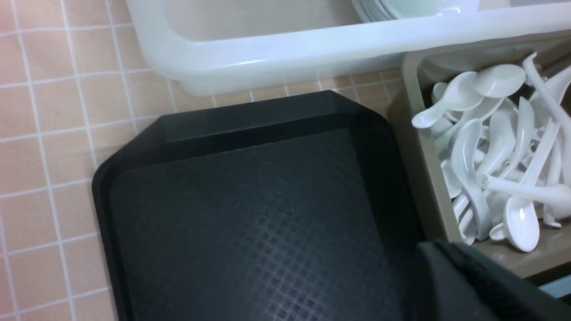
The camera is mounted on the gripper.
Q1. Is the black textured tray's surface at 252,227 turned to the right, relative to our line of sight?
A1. Yes

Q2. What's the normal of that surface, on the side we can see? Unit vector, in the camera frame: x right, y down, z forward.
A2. (0.26, -0.17, -0.95)

